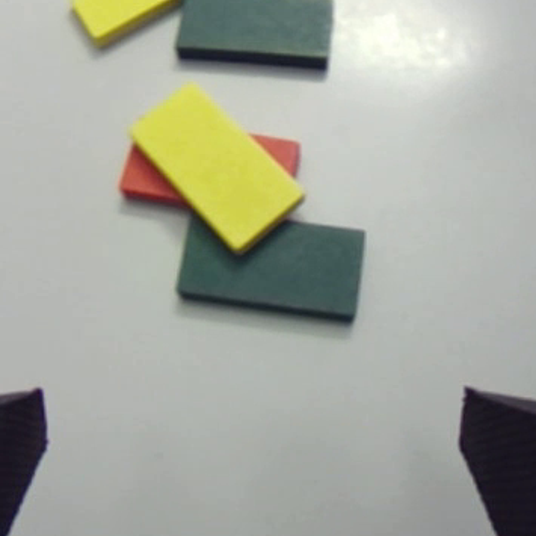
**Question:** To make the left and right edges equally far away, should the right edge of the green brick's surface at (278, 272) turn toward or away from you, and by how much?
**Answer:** 0 deg

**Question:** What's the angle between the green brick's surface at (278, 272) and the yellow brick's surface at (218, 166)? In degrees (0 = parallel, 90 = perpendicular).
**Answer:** 1 deg

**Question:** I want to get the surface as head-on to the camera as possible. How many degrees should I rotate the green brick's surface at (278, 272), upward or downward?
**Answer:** turn it downward by 15 deg

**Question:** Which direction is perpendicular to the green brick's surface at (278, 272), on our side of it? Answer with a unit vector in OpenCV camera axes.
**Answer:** [-0.02, -0.27, -0.96]

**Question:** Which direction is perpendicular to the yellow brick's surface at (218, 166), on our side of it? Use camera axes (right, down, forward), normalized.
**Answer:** [-0.02, -0.28, -0.96]

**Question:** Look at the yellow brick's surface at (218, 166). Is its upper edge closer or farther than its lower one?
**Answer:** farther

